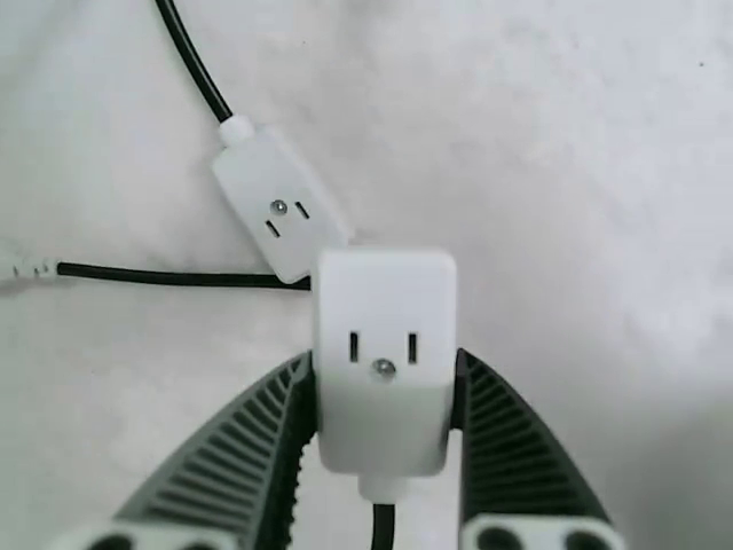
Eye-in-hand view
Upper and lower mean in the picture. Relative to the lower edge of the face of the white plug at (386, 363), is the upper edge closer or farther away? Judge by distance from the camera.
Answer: closer
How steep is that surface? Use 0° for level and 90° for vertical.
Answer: 18 deg
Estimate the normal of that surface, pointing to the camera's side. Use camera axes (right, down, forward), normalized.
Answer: (-0.01, 0.19, -0.98)
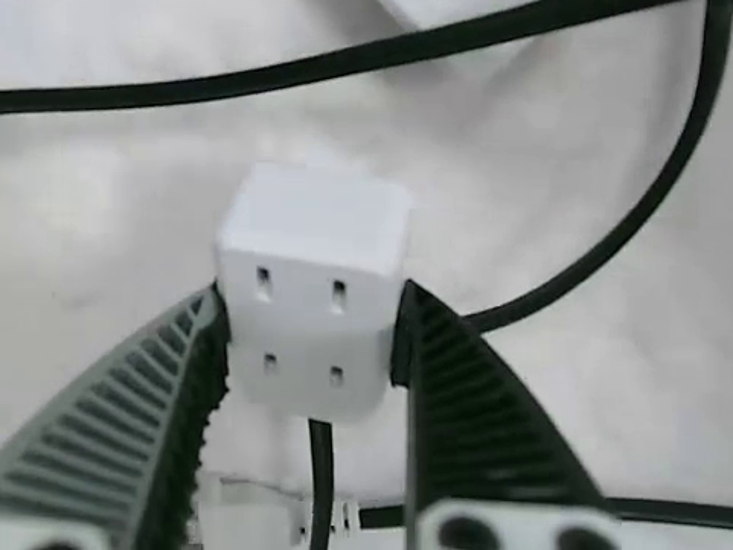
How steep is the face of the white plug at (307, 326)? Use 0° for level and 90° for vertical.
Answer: 17 deg
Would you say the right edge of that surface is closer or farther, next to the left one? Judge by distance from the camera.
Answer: closer
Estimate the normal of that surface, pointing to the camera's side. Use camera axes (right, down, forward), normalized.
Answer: (-0.15, 0.63, -0.76)
